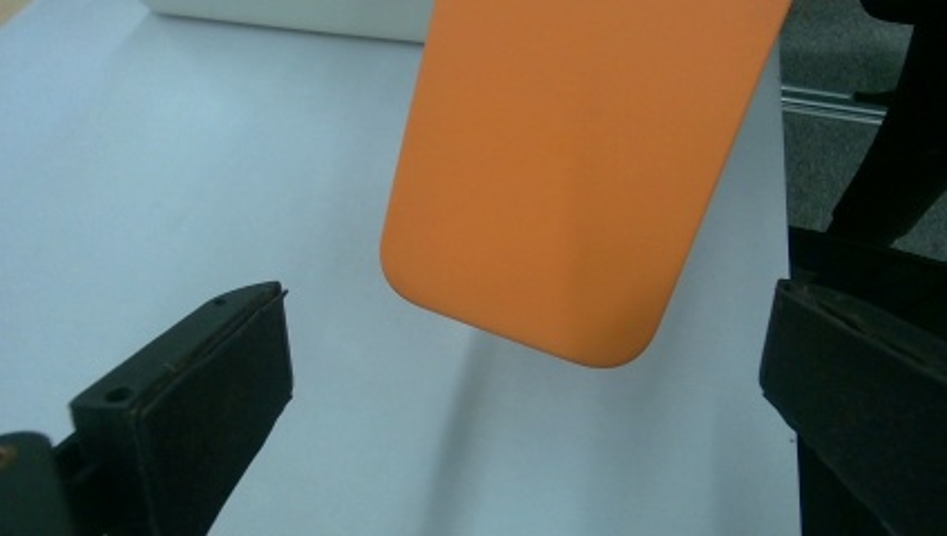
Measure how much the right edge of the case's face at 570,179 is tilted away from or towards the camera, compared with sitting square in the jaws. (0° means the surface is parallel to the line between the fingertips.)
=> 14° towards the camera.
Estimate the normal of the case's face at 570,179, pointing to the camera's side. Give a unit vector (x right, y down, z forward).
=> (-0.25, 0.20, -0.95)
